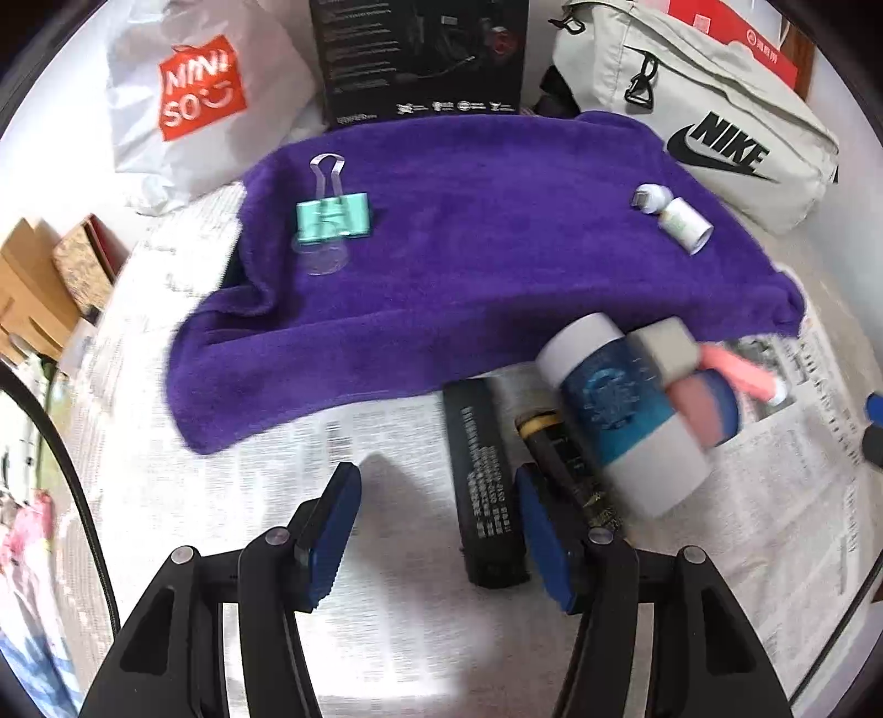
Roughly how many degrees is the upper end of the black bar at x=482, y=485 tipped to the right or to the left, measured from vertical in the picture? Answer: 9° to the left
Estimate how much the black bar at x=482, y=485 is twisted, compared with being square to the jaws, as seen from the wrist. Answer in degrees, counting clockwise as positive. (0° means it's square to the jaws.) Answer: -9
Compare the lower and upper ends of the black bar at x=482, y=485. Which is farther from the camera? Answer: the upper end
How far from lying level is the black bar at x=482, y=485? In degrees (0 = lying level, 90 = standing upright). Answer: 1°
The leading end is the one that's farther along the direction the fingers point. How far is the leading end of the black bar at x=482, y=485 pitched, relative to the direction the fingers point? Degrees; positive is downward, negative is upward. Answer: -46
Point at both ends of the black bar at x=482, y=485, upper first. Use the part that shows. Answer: x=465, y=380 and x=497, y=589
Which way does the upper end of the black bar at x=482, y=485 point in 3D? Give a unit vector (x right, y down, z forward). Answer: x=-0.12, y=-0.84, z=0.53
